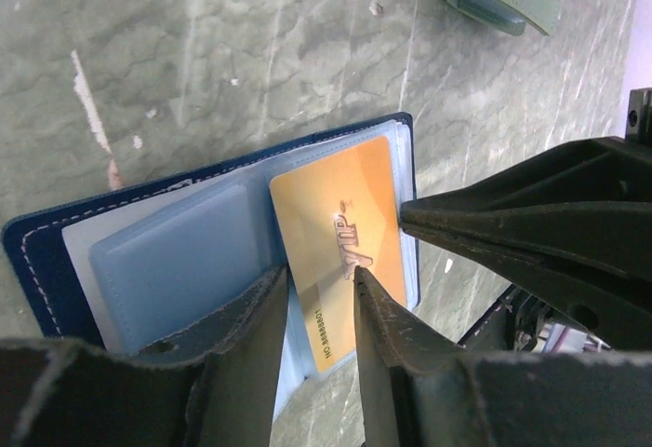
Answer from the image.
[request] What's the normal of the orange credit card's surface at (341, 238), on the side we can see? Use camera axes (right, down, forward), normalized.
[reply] x=0.59, y=0.23, z=-0.77
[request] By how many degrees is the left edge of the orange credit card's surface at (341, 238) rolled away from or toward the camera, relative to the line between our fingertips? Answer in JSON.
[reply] {"direction": "toward", "degrees": 38}
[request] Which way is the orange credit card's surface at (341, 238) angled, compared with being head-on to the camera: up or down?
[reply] down
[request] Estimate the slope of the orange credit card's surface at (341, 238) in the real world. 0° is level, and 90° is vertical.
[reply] 7°
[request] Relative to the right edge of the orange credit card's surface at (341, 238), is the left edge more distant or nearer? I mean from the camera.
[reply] nearer
